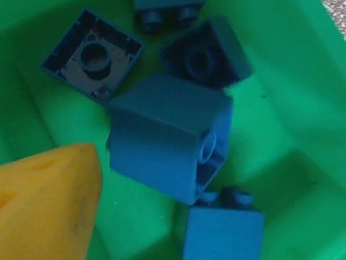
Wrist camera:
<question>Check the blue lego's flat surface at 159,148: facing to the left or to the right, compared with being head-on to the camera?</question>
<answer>to the left</answer>
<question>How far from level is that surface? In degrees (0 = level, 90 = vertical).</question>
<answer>40 degrees</answer>
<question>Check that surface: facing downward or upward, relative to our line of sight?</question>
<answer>downward</answer>
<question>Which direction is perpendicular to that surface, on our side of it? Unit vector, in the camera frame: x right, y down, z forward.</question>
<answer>[-0.47, 0.33, -0.82]</answer>
